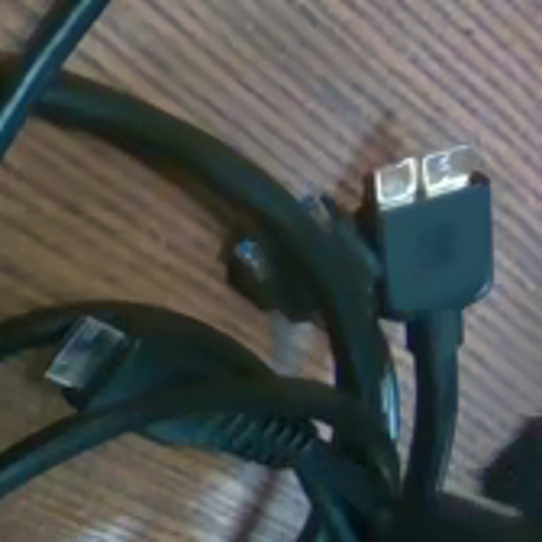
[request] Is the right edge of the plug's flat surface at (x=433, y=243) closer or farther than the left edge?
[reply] farther
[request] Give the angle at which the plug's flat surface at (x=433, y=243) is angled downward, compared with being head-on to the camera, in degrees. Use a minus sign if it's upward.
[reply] 3
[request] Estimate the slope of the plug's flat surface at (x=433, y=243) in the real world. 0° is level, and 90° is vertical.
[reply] 26°
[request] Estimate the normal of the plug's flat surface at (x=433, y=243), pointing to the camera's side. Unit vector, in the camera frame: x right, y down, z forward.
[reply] [0.52, 0.04, -0.85]
